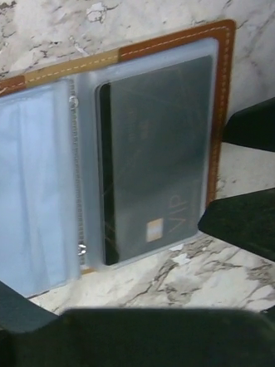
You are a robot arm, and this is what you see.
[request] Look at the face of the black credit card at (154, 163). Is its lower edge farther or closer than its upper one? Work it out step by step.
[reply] Normal (right, down, forward): (0.70, 0.26, -0.67)
Result: Farther
